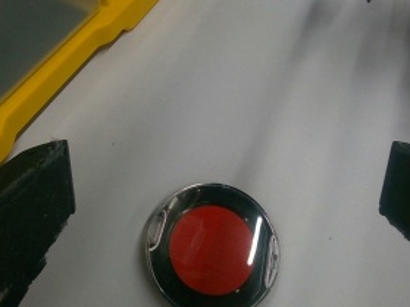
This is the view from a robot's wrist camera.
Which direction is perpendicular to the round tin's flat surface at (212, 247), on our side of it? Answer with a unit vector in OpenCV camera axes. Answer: (0.13, -0.45, -0.89)
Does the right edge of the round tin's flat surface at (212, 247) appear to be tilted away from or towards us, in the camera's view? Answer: away
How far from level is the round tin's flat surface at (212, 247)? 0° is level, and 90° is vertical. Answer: 3 deg
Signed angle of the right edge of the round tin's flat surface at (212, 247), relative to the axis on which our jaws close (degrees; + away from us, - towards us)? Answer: 7
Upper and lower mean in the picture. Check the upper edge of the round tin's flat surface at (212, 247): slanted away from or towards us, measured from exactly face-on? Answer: away
